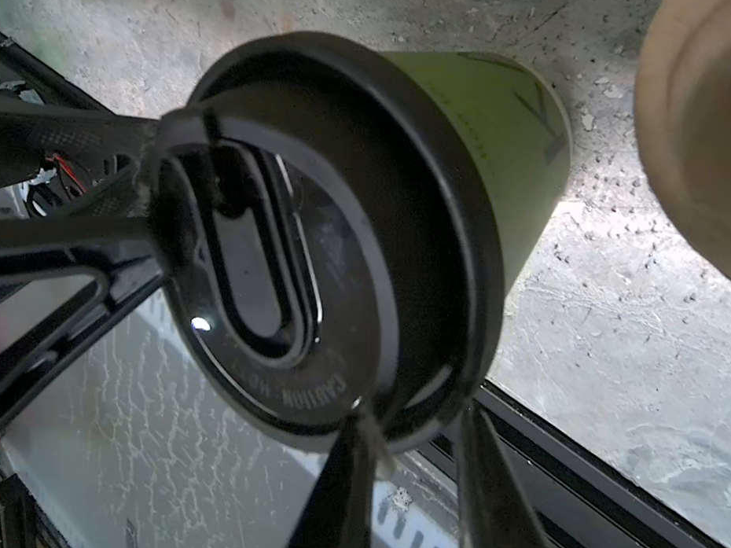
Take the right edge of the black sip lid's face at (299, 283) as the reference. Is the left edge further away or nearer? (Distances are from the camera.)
further away
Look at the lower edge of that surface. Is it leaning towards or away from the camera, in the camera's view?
away from the camera
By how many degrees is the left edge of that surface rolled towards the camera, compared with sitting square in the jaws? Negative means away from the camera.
-29
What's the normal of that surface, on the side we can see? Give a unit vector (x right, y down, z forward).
(-0.54, 0.41, -0.73)
